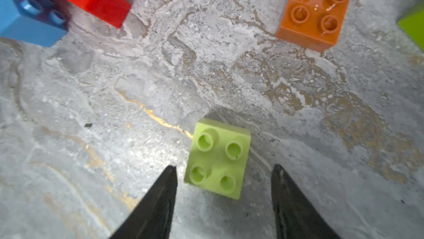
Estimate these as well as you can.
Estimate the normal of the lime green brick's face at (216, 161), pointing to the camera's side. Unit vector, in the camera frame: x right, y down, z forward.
(-0.15, 0.10, -0.98)
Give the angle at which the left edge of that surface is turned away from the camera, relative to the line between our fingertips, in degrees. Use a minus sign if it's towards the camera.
5
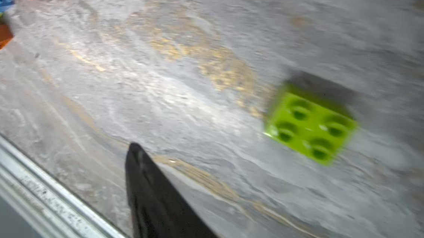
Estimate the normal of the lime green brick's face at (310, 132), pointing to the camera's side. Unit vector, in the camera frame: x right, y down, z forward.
(-0.09, 0.45, -0.89)
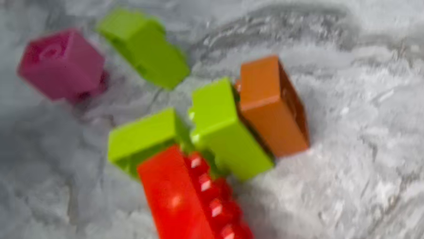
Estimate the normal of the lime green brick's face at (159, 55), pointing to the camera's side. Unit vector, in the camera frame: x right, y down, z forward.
(0.40, 0.21, -0.89)
